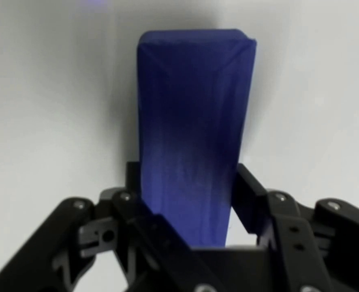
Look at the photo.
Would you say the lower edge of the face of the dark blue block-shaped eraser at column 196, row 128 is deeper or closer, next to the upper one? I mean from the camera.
Deeper
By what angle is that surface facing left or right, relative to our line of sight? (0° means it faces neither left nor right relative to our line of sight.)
8 degrees right
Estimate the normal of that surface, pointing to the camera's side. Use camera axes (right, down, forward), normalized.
(0.08, 0.39, -0.92)
